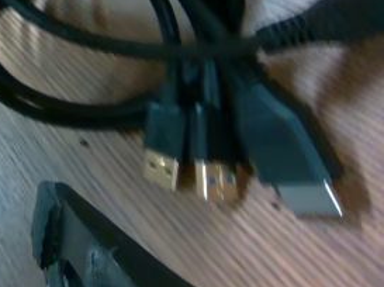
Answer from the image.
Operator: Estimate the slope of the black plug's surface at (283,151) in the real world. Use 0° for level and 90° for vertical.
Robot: 23 degrees
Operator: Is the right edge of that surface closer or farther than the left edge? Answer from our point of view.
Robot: closer
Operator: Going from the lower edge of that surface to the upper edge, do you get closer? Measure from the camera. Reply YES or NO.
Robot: YES
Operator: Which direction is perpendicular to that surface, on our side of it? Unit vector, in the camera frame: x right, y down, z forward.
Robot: [-0.47, 0.17, -0.86]
